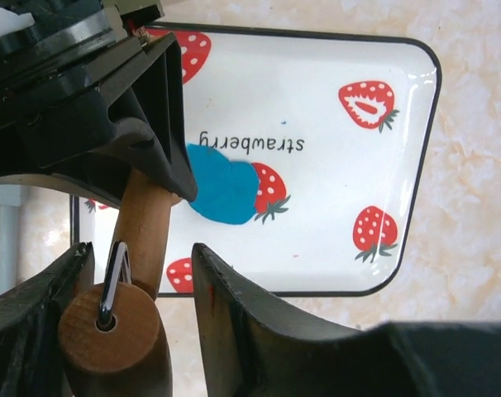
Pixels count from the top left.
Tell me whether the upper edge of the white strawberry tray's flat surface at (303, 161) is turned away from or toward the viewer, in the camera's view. toward the viewer
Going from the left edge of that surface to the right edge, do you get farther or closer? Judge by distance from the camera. farther
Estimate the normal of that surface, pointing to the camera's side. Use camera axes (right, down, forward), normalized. x=0.33, y=0.23, z=-0.91
